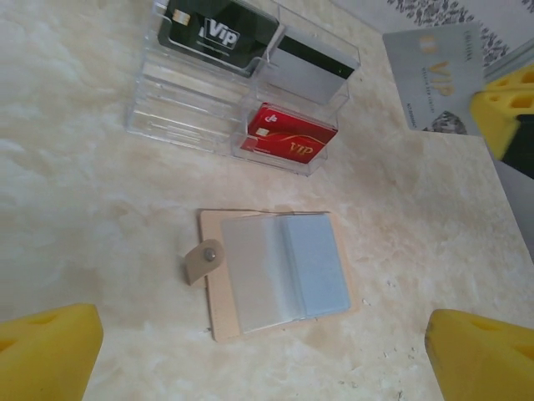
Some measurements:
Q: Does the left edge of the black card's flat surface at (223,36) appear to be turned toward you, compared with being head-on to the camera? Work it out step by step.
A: Normal (right, down, forward): [0.23, 0.75, -0.62]
Result: Yes.
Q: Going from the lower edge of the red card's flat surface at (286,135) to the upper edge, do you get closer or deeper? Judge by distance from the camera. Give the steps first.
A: Normal (right, down, forward): [0.19, 0.83, -0.53]
Result: Closer.
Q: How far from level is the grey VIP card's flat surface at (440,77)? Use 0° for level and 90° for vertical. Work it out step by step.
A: Normal (right, down, forward): [-0.05, 0.74, -0.67]
Up: [0.54, -0.37, -0.76]
Result: 78°.
